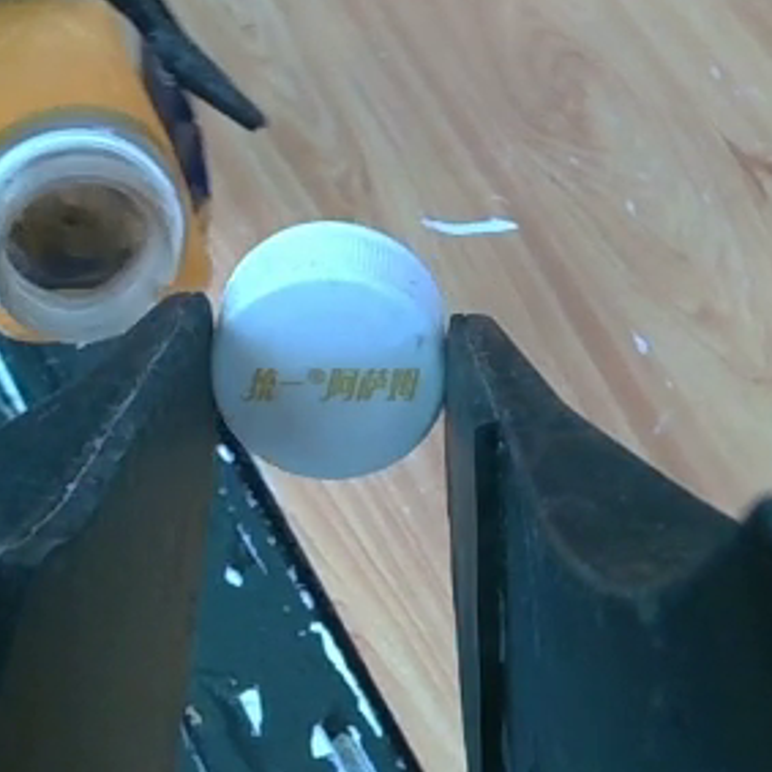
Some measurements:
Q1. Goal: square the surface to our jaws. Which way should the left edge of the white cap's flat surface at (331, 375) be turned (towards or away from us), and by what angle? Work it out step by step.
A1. Normal (right, down, forward): [0.00, 0.50, -0.87]
Line between the fingertips: [1.00, -0.01, -0.01]
Result: 0 degrees.

